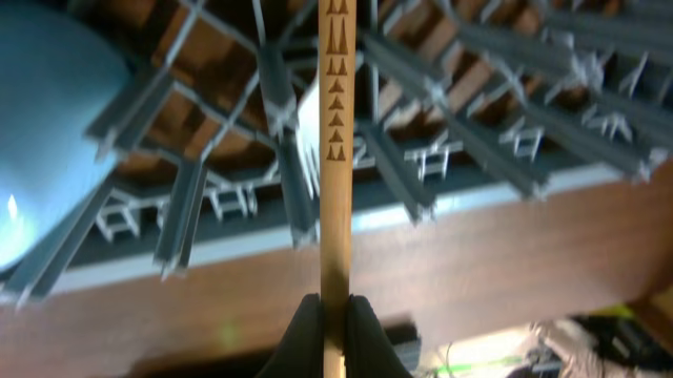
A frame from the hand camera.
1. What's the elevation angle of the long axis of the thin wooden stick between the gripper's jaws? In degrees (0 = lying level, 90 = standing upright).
20 degrees
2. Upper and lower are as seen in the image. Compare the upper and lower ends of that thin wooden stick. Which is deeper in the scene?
lower
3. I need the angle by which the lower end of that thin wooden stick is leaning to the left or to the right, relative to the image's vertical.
1 degree left
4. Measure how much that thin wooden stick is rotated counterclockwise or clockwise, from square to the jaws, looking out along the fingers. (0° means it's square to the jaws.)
0 degrees
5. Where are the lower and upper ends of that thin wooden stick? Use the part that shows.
x=334, y=377 and x=338, y=0
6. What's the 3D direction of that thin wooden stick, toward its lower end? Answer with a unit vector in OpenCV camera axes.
(-0.01, 0.97, 0.25)
